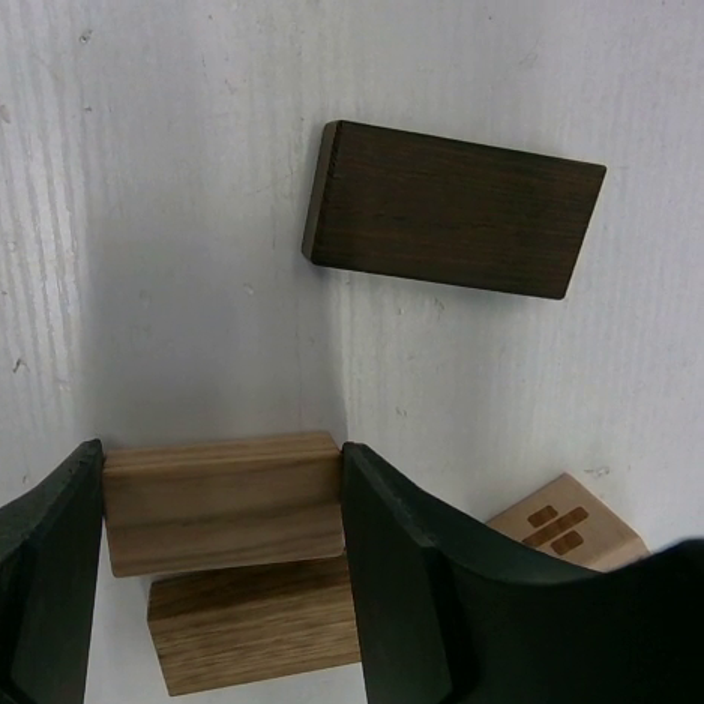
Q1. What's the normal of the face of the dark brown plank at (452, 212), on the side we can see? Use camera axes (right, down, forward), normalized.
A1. [0.24, 0.35, -0.90]

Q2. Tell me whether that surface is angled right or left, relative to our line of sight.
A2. Right.

